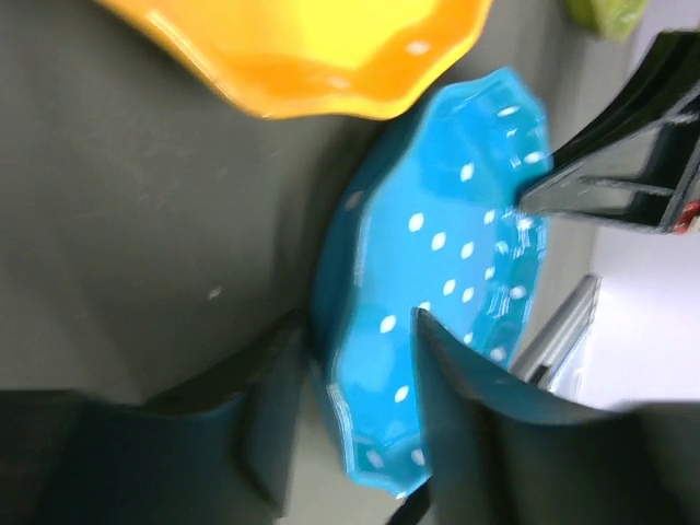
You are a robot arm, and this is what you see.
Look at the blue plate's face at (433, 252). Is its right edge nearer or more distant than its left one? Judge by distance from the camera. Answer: More distant.
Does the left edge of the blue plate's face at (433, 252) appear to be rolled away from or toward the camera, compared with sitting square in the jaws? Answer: Toward.
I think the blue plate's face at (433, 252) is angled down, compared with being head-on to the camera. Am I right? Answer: Yes.
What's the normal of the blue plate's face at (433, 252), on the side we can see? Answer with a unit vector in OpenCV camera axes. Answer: [0.74, 0.23, -0.63]
